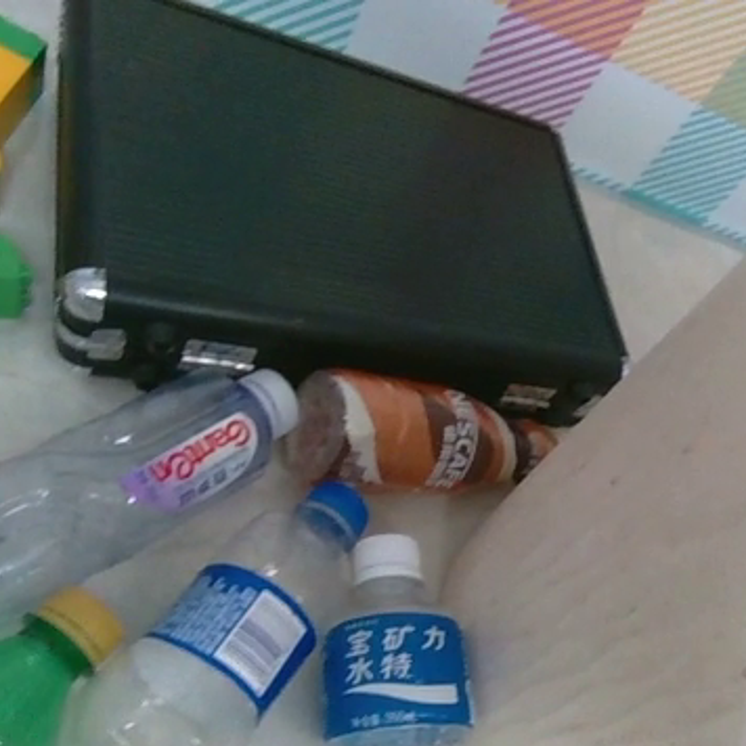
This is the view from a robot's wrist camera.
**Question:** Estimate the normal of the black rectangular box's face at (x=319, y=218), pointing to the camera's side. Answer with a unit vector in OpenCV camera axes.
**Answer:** x=0.38, y=-0.53, z=-0.76

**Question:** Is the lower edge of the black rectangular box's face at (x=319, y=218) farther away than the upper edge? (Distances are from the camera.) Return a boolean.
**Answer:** False

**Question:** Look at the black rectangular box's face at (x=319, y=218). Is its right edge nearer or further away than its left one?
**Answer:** Further away.

